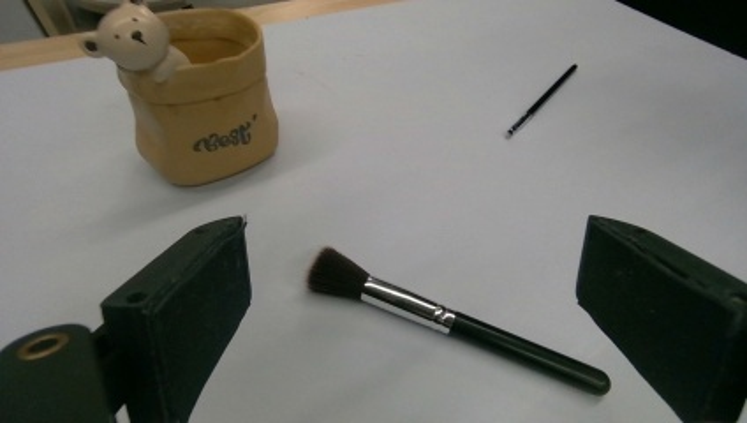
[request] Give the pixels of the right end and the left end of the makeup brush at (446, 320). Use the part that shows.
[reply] (609, 386) and (312, 265)
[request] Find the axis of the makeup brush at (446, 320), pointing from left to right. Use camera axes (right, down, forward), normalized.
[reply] (0.92, 0.34, -0.18)
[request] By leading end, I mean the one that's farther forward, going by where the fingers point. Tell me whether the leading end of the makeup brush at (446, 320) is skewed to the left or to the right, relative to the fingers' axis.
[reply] left
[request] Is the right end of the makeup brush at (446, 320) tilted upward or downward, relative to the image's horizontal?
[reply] down
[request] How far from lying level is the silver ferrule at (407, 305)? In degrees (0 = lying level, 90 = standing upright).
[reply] 2 degrees
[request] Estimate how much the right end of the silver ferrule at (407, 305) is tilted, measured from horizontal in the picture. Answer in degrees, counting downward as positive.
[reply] 22
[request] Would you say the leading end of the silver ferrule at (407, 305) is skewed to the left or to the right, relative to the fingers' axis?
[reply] left
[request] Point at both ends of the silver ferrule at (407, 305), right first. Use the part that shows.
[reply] (452, 323) and (363, 287)
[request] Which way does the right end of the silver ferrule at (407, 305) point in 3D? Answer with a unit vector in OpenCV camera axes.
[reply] (0.93, 0.34, -0.16)
